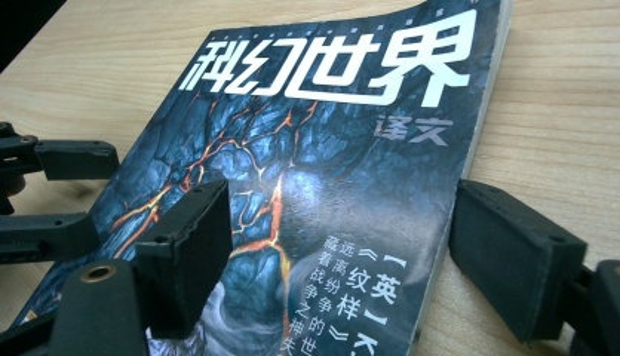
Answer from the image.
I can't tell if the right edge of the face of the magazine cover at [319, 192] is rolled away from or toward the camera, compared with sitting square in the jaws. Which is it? toward
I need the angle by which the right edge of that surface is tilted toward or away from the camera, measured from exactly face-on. toward by 26 degrees
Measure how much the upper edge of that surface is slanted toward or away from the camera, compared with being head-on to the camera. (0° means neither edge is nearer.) away by 27 degrees
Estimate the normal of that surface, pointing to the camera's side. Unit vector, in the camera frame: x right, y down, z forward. (-0.42, -0.45, -0.79)
